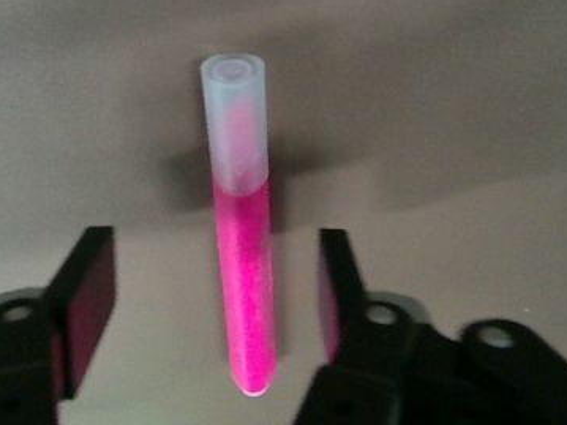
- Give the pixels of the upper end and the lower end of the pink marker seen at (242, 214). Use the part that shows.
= (231, 53) and (253, 396)
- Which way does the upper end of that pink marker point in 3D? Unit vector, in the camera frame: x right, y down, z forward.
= (-0.01, -0.73, -0.68)
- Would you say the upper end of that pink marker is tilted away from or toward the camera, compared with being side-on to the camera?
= Toward
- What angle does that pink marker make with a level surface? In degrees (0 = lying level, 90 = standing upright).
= 2°
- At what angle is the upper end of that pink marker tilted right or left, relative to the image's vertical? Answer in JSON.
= {"direction": "left", "degrees": 4}
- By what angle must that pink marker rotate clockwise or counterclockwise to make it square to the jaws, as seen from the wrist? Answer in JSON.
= {"turn": "clockwise", "degrees": 1}
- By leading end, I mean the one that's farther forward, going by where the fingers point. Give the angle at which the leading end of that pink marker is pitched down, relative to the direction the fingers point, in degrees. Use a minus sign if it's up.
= 66
